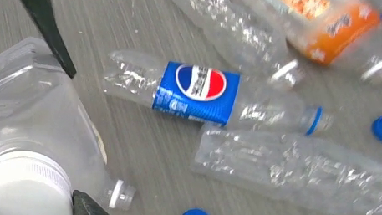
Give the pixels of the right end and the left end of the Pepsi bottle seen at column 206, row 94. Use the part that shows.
column 330, row 124 and column 105, row 69
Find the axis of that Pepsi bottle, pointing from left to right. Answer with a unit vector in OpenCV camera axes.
[0.96, 0.29, 0.07]
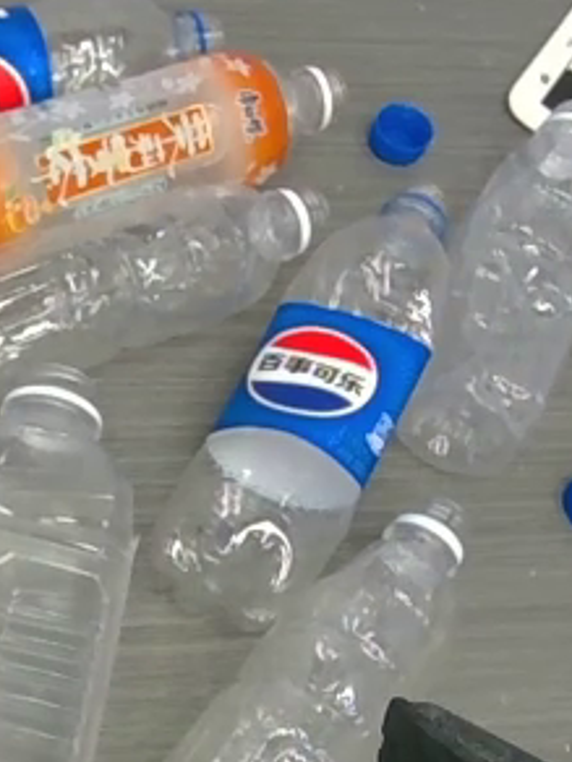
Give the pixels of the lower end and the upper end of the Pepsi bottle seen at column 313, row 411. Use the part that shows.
column 205, row 618 and column 430, row 186
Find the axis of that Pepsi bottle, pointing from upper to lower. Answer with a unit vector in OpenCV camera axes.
[-0.37, 0.69, -0.63]
